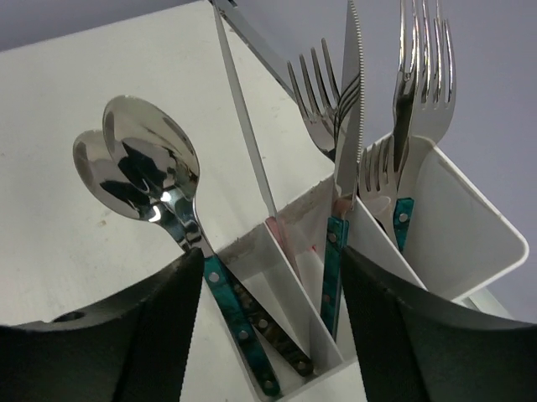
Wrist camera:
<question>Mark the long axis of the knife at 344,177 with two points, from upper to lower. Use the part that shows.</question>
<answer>363,0 and 325,337</answer>
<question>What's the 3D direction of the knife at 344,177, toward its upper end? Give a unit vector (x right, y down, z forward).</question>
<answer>(0.03, -0.94, -0.34)</answer>
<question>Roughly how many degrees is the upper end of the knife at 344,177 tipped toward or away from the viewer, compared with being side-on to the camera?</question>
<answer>toward by 19 degrees</answer>
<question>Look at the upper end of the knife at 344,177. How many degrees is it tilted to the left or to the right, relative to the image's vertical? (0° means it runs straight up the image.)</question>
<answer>right by 6 degrees</answer>
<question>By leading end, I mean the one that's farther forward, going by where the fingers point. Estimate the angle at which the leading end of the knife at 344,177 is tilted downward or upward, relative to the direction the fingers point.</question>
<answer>up by 61 degrees</answer>
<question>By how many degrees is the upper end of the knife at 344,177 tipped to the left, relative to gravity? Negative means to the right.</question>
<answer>18</answer>
